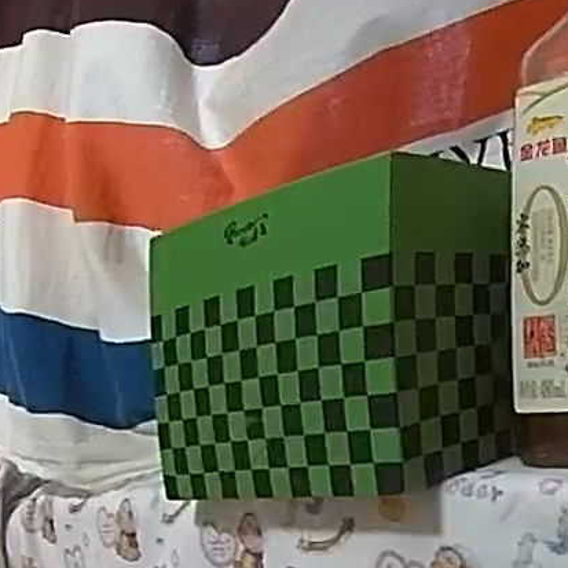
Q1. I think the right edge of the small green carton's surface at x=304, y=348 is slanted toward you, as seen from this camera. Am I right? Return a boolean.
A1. True

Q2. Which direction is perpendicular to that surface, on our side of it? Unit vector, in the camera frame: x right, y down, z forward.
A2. (-0.74, 0.02, -0.67)

